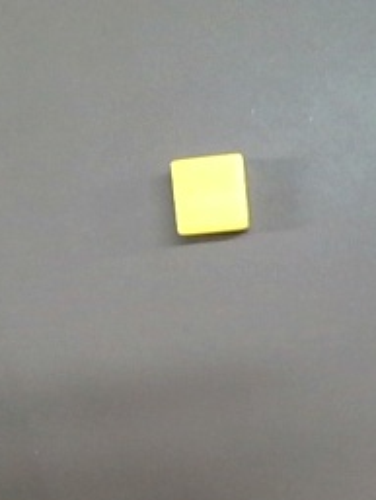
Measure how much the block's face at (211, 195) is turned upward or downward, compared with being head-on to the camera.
3 degrees downward.
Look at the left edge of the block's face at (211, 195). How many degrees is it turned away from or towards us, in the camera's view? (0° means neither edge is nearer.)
4 degrees away from us.
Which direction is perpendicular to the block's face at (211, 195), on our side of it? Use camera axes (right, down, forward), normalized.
[-0.09, 0.12, -0.99]
